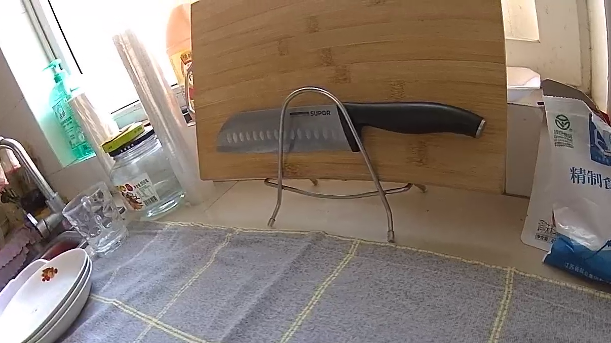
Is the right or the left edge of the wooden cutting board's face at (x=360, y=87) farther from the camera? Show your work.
Normal (right, down, forward): x=-0.55, y=0.08, z=-0.83
Result: left
